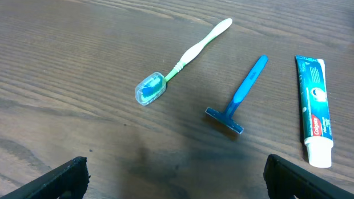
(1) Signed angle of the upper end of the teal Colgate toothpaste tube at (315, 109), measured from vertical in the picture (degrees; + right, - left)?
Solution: -6
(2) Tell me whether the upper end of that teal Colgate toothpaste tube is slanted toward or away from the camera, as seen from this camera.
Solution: Away.
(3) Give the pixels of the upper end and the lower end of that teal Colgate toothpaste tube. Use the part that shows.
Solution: (309, 53) and (321, 167)
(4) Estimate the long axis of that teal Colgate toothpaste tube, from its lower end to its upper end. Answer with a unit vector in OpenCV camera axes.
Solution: [0.30, -0.79, 0.53]
